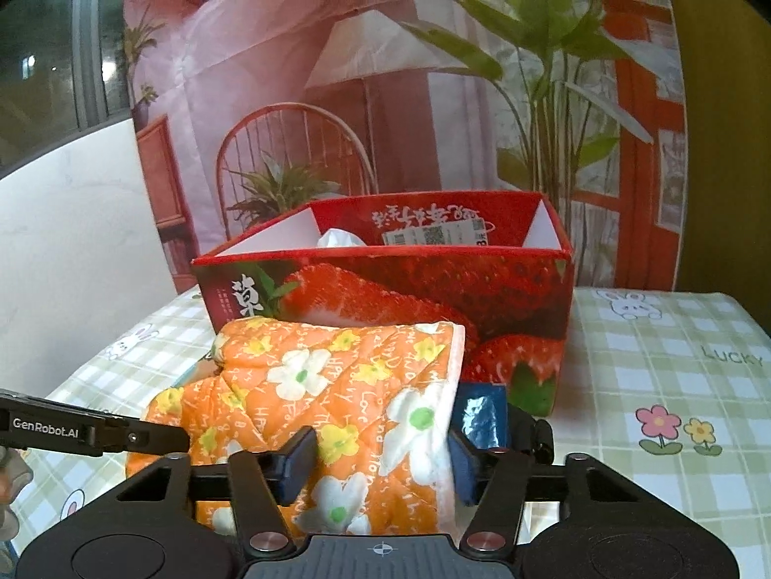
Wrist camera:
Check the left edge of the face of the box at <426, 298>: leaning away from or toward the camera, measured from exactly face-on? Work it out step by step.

Normal (right, down, forward): (-0.32, 0.41, -0.85)
Result: away

